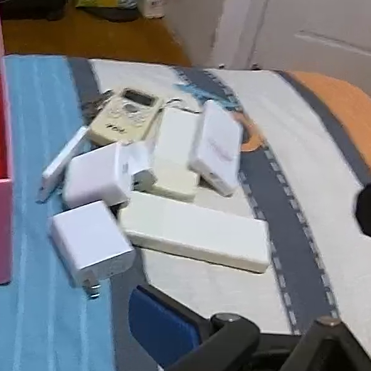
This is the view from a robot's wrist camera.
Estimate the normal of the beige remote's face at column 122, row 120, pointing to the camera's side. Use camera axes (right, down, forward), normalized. x=0.28, y=-0.75, z=-0.60
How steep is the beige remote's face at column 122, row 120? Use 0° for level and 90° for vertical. 4 degrees
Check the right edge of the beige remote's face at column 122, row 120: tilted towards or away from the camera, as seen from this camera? away from the camera
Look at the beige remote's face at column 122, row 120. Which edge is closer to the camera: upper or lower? the lower edge
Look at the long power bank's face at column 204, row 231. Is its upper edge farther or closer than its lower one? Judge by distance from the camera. farther
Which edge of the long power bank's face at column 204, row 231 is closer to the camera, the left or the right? the left edge
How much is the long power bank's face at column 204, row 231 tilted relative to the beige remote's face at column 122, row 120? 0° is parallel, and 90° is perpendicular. 5 degrees
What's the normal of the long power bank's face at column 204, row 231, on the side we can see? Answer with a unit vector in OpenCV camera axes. x=0.26, y=-0.69, z=-0.67
